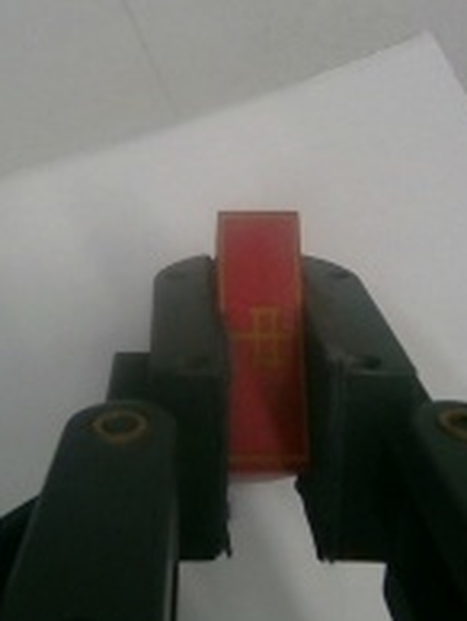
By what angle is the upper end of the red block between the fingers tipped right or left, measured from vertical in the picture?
3° left.
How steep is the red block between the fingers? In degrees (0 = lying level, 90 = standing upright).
2°.
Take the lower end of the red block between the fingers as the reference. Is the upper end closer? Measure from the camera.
No.
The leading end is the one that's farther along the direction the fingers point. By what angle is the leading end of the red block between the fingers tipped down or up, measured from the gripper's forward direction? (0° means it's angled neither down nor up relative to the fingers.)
53° up.
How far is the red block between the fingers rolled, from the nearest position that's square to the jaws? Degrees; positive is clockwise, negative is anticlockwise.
-1
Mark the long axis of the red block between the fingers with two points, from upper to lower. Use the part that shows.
column 257, row 210 and column 272, row 472
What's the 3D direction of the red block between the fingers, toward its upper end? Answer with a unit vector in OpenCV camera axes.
[-0.04, -0.96, 0.29]
